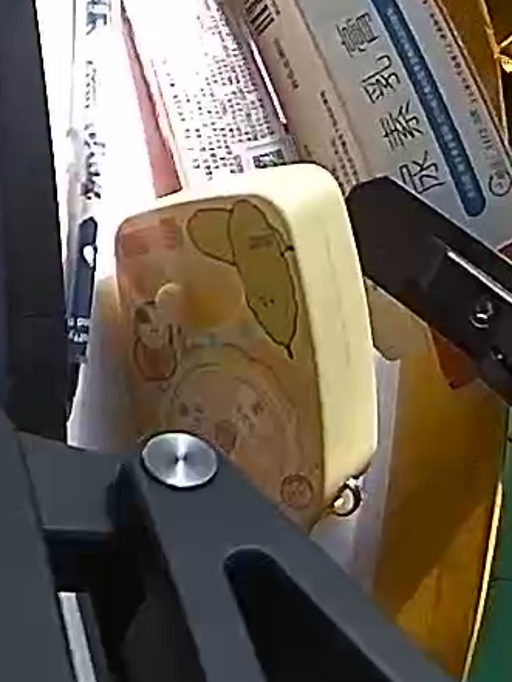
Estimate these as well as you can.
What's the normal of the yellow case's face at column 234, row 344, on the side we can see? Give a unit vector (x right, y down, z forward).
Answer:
(-0.59, 0.32, -0.74)
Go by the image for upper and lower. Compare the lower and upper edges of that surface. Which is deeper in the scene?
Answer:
The lower edge.
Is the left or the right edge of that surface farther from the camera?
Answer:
The left edge.
